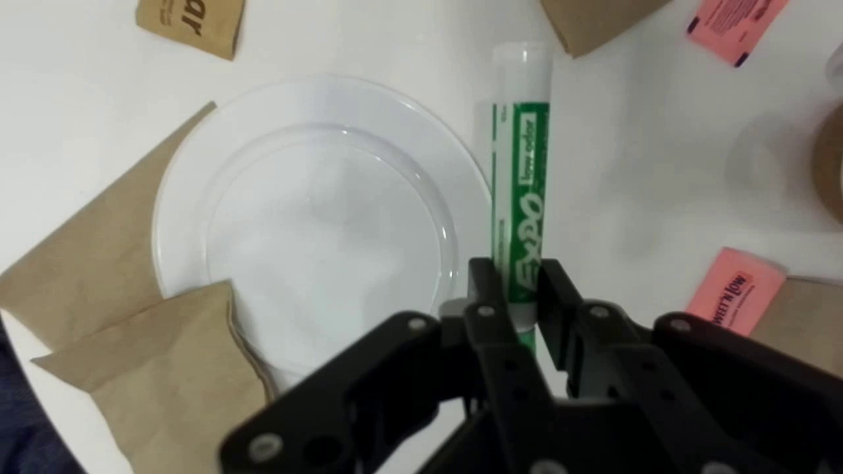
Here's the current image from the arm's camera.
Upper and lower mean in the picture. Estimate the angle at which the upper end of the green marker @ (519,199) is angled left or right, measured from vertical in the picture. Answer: 1 deg right.
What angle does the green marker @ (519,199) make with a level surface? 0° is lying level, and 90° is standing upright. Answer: 1 deg.
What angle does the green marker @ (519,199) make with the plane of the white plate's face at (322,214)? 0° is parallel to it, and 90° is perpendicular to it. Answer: 0 deg.
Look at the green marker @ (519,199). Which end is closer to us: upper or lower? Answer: Upper.
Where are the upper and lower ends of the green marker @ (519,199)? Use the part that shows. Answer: (521,42) and (517,349)
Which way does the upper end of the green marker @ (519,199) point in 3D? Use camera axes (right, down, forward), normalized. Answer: x=-0.03, y=-0.97, z=-0.22
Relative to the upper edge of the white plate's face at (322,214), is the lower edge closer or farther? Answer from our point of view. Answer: Farther.
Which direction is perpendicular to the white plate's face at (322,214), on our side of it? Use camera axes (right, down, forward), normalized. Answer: x=0.01, y=0.22, z=-0.98
